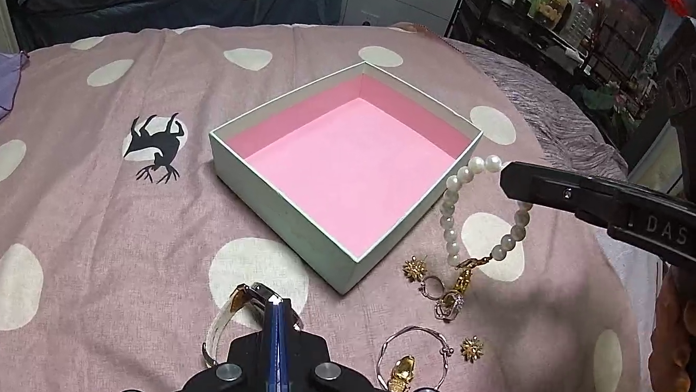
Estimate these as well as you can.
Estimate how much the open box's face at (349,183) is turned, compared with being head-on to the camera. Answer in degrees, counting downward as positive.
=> -41
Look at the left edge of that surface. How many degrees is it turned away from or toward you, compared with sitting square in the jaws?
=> 0°
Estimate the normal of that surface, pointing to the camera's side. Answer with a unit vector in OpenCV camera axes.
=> [0.19, -0.62, -0.76]
